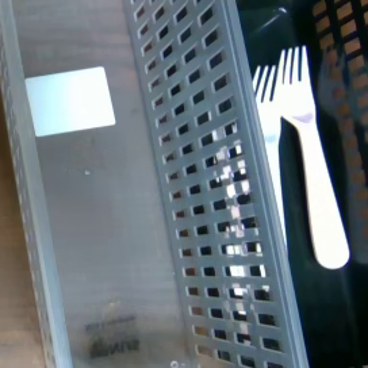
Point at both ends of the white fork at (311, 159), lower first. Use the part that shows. (337, 268) and (285, 49)
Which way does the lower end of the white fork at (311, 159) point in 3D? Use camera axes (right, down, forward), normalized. [0.22, 0.97, -0.08]
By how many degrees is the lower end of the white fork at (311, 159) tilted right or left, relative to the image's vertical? 13 degrees right.
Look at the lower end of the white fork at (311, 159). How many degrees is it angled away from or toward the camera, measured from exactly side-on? 4 degrees toward the camera.
